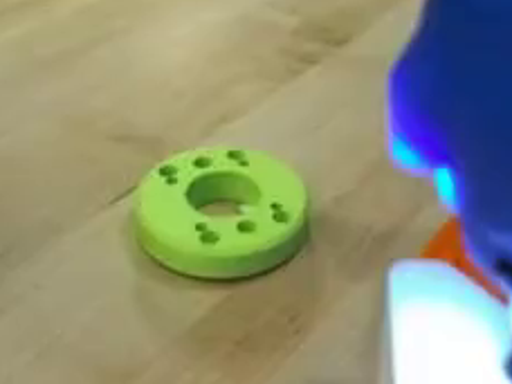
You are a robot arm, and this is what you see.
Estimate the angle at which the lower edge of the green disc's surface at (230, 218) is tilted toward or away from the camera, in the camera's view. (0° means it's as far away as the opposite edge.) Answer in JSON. {"direction": "toward", "degrees": 49}
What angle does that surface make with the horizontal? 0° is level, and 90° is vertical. 1 deg
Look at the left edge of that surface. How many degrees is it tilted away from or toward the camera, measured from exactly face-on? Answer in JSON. {"direction": "away", "degrees": 1}
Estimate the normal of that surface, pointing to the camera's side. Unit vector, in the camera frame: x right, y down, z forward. [0.01, -0.78, -0.63]
